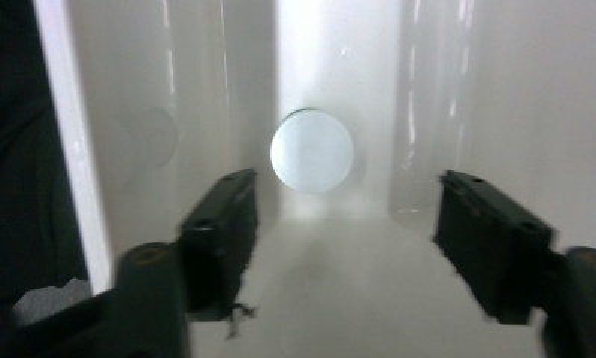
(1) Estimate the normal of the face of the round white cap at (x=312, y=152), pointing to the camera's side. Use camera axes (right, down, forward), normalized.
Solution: [-0.02, 0.19, -0.98]
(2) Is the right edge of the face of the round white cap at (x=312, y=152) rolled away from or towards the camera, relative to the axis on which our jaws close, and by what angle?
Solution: 2 degrees away
